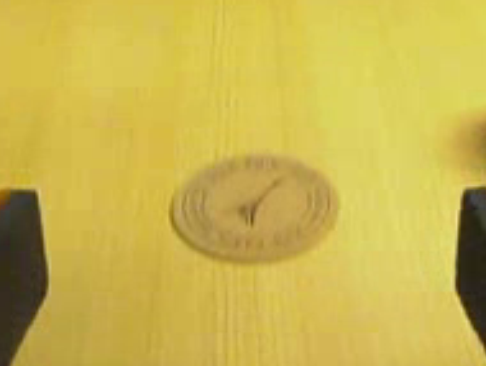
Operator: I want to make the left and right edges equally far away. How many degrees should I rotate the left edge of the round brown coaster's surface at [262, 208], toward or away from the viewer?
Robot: Turn it toward the viewer by 3 deg
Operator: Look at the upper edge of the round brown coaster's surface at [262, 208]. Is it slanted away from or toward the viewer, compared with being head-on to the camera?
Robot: Away from the viewer
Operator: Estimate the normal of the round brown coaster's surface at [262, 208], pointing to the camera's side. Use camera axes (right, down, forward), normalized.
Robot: [-0.05, -0.68, -0.73]
